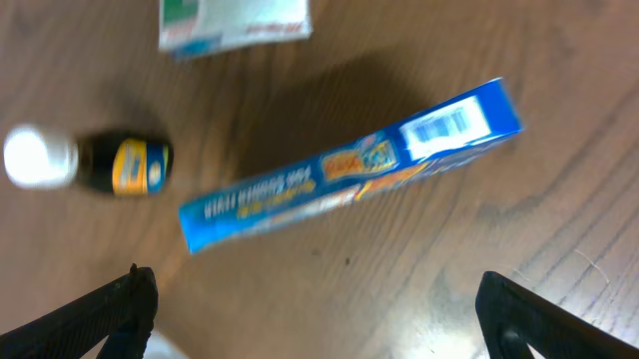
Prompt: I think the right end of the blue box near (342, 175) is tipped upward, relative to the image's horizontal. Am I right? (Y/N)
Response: Y

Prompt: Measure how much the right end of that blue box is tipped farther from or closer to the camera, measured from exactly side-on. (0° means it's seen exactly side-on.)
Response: 3 degrees closer

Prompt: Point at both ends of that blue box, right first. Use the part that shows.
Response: (515, 113) and (182, 232)

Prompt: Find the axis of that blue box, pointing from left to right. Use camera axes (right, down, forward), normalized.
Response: x=0.94, y=-0.34, z=-0.11

